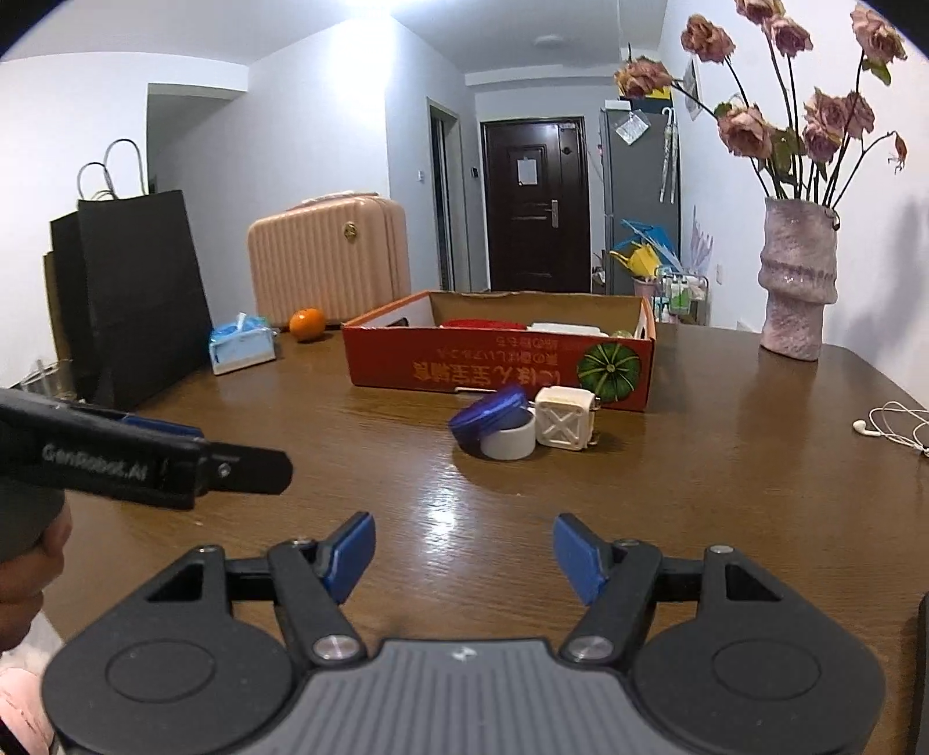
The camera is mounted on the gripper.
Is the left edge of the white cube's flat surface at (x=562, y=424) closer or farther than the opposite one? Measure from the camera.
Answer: farther
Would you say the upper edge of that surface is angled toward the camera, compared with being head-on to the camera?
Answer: yes
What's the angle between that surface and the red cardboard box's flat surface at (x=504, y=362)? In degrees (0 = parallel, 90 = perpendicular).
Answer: 6°
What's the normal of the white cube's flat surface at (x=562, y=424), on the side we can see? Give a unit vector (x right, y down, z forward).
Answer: (-0.42, 0.30, -0.86)
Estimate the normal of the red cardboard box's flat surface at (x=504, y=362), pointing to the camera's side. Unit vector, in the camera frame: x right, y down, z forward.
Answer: (-0.35, 0.39, -0.85)
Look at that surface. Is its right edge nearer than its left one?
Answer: yes
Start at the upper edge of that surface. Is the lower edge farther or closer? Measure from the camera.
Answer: farther
